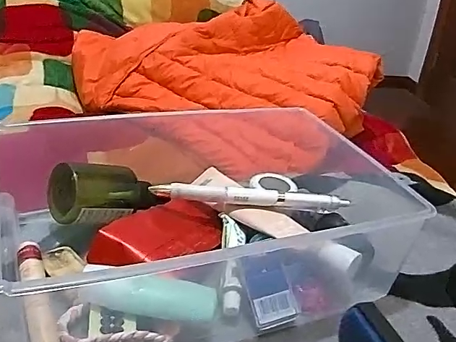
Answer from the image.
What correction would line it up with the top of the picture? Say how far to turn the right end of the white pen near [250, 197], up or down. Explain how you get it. Ends: right [350, 205]; left [149, 189]
Result: turn it up by 5 degrees
